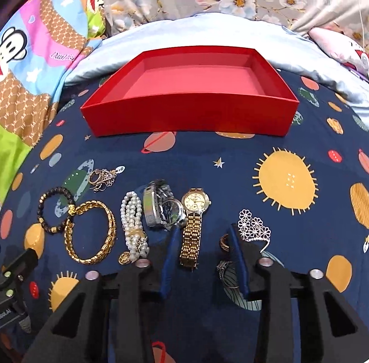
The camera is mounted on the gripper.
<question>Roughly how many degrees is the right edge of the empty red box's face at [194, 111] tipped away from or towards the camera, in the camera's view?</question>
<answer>6° towards</answer>
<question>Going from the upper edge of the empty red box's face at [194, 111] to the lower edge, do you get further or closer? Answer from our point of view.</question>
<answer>further</answer>
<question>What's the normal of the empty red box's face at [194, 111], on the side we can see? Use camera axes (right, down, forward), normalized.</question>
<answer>x=-0.10, y=0.85, z=-0.51</answer>
